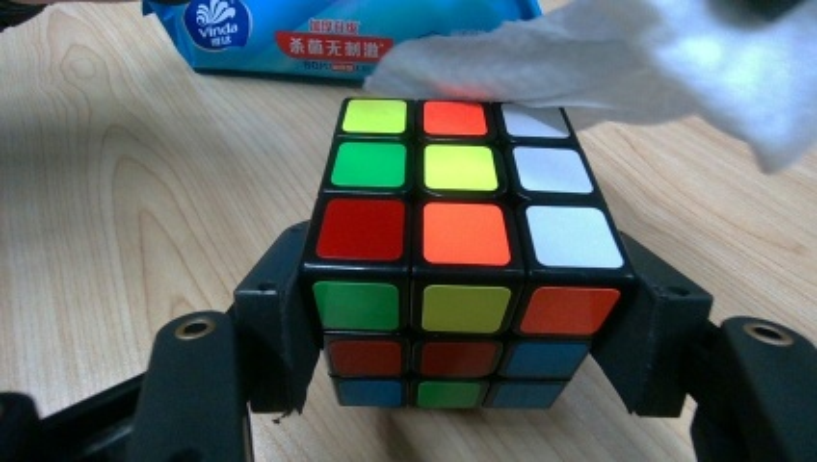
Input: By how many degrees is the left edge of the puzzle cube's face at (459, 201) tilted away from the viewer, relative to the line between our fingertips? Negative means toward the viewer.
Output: -1
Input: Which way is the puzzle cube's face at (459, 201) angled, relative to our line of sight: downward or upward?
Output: up
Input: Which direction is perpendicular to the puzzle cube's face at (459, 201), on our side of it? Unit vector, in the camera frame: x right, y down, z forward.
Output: (0.03, -0.64, -0.77)
